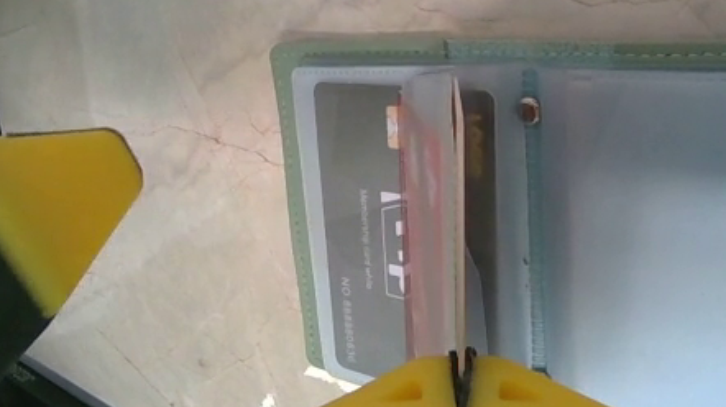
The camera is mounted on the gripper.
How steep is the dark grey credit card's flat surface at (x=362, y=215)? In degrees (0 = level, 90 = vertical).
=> 6°
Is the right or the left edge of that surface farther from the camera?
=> left
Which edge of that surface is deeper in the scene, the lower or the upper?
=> lower
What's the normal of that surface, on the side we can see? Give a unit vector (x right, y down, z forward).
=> x=-0.70, y=0.29, z=-0.66
